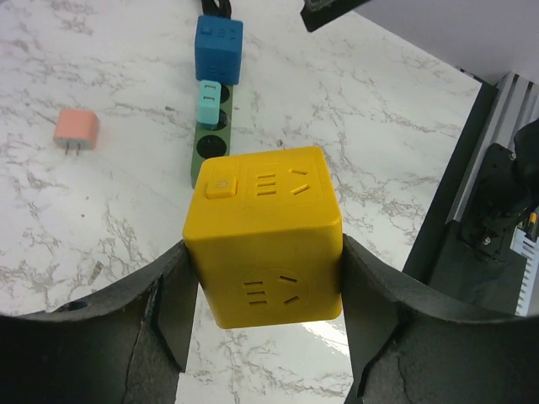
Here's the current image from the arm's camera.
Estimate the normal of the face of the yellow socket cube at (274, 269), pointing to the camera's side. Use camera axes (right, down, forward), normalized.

x=0.02, y=0.53, z=-0.85

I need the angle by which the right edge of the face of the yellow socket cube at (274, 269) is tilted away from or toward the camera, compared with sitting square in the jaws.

Away by 2 degrees.

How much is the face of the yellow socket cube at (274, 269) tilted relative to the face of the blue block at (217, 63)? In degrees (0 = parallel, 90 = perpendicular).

33 degrees.

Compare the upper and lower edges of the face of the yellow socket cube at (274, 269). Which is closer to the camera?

Upper.

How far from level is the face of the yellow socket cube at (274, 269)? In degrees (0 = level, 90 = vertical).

58 degrees.

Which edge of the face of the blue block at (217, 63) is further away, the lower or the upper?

Lower.

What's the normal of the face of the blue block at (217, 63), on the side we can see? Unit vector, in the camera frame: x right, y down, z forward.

x=0.00, y=0.91, z=-0.42

